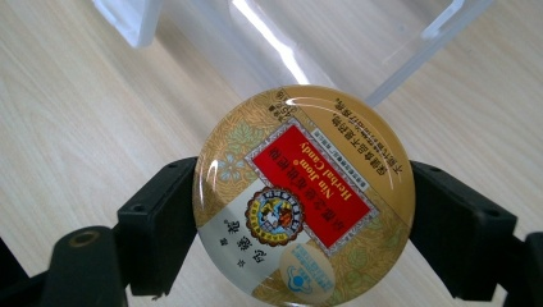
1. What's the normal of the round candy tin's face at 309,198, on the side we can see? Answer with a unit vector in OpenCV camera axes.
x=-0.02, y=-0.05, z=-1.00
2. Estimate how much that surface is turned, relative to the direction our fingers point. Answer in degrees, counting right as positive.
-2
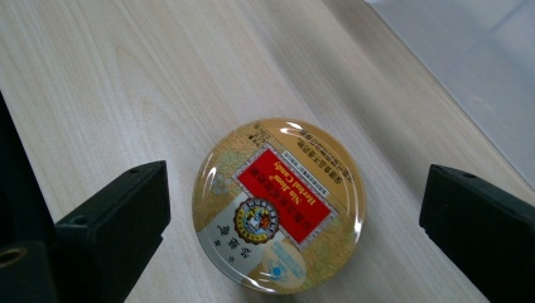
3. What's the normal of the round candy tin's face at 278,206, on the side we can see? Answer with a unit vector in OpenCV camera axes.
x=-0.05, y=-0.23, z=-0.97
